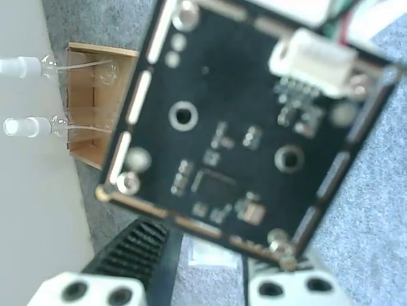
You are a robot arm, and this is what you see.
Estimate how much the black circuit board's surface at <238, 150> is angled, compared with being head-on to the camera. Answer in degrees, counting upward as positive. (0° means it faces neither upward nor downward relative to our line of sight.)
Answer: -16
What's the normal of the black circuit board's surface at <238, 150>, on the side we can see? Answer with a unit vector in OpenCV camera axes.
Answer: (-0.12, 0.28, -0.95)
